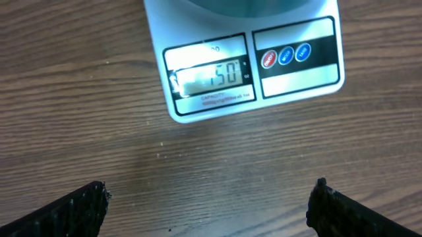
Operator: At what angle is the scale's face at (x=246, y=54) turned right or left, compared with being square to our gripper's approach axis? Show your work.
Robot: Normal (right, down, forward): x=0.03, y=0.14, z=-0.99
Fingers: x=0.01, y=-0.44, z=0.90
Result: 2° right
